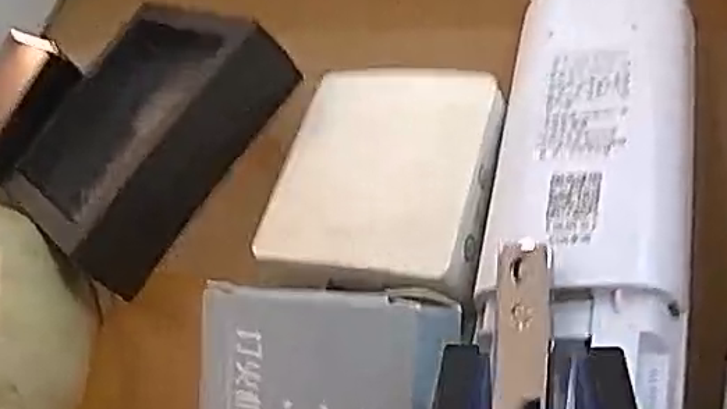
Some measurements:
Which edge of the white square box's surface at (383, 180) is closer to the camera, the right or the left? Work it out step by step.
Normal (right, down, forward): x=-0.43, y=-0.50, z=-0.75
Result: Right
